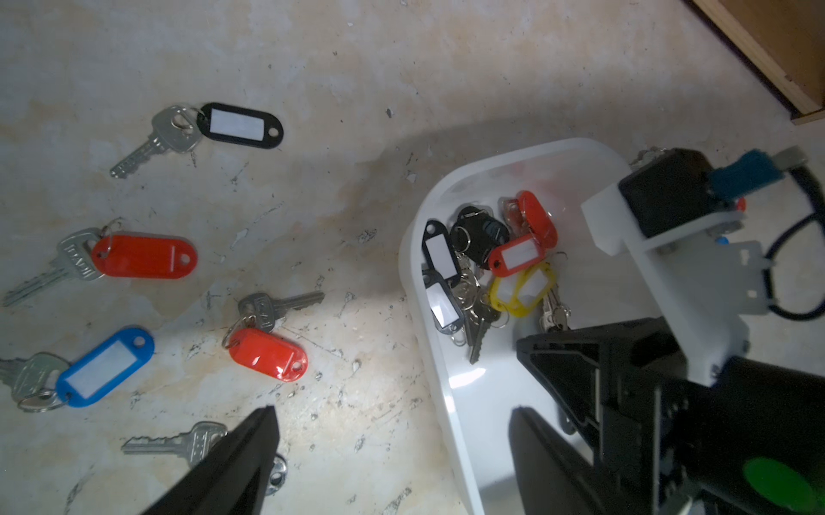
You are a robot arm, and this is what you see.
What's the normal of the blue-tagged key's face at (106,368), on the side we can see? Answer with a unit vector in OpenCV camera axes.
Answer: (0.33, -0.03, -0.94)
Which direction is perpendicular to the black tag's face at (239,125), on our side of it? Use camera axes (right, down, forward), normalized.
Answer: (0.32, -0.04, -0.95)
